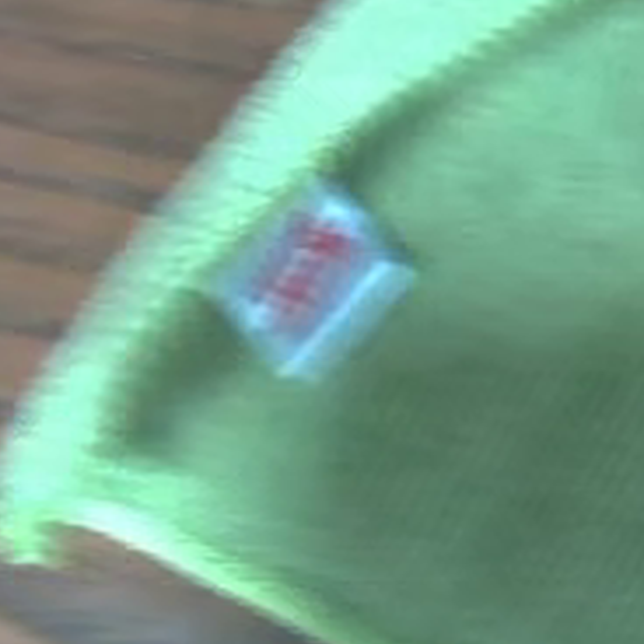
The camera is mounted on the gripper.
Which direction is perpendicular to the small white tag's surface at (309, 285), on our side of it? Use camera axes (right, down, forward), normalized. (-0.20, -0.21, -0.96)
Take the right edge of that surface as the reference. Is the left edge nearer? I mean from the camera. no
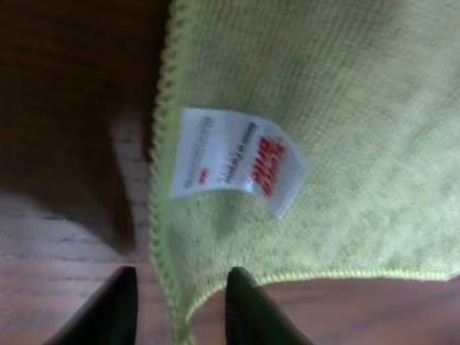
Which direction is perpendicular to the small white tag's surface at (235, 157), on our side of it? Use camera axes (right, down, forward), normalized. (0.43, 0.51, -0.75)
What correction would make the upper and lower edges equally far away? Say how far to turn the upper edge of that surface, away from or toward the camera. turn it away from the camera by 32°
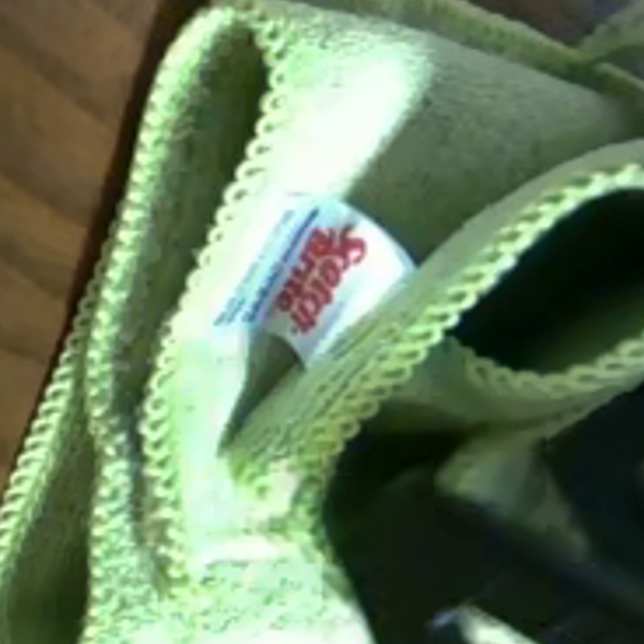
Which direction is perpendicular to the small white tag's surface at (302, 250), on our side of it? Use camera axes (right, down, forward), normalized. (0.46, 0.26, -0.85)
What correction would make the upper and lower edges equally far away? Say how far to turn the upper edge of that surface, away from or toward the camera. turn it away from the camera by 13°
